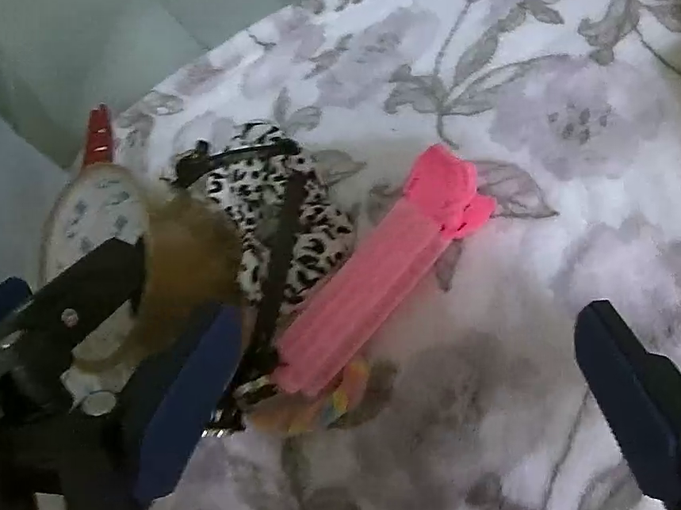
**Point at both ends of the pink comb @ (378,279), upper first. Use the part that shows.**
(475,165) and (278,390)

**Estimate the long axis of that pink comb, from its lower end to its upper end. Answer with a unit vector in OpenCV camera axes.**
[0.66, -0.75, -0.05]

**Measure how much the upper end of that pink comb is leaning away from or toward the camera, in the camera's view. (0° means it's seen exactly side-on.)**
2 degrees toward the camera

